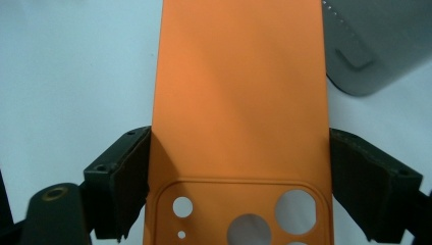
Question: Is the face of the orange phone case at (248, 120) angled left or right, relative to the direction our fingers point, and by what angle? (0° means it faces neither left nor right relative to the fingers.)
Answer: left by 1°

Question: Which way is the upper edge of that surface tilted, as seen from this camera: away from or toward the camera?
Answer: away

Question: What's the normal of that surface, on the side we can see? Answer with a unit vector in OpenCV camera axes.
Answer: (-0.01, -0.21, -0.98)

